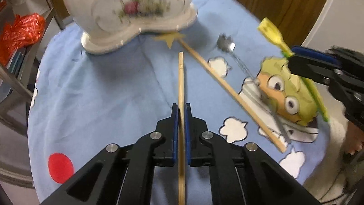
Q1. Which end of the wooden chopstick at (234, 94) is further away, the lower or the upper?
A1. The upper end

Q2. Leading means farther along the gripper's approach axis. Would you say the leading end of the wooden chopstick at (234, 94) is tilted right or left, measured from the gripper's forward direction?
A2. Left

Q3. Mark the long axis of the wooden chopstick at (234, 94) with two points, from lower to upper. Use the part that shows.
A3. (284, 152) and (177, 38)

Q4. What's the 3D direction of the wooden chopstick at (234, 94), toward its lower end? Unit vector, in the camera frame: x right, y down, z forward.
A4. [0.59, 0.75, -0.30]

